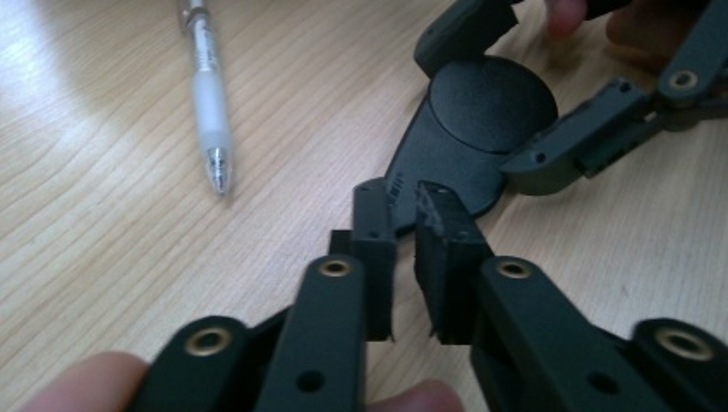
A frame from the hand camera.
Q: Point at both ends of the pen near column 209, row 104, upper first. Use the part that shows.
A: column 198, row 0 and column 220, row 195
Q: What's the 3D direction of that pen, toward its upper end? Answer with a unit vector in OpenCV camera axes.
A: [-0.27, -0.86, 0.44]
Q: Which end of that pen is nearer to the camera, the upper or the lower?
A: Lower
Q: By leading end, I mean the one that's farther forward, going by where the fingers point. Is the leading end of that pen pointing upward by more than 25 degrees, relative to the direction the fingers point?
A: Yes
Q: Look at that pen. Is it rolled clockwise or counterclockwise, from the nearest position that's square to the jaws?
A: CCW
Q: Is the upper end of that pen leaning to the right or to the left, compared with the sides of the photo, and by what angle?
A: 6 degrees left
